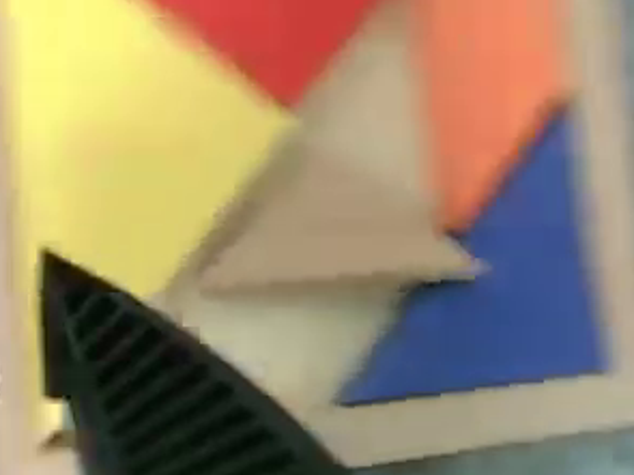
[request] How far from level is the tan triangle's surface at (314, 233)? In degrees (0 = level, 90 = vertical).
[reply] 1°
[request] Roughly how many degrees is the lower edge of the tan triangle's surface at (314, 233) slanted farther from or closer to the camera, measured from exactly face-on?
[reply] closer to the camera by 1°
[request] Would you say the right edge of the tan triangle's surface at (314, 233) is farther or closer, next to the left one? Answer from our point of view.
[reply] farther
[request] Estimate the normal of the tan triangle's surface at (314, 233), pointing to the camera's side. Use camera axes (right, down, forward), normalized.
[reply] x=0.23, y=-0.02, z=-0.97
